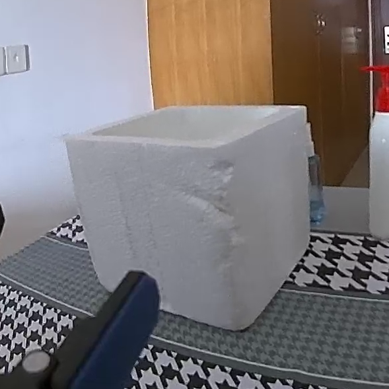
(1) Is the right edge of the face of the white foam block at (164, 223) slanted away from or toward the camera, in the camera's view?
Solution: Toward the camera.
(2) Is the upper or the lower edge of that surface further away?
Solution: The lower edge.
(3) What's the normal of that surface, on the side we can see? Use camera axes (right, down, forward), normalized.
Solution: x=-0.56, y=0.34, z=-0.76
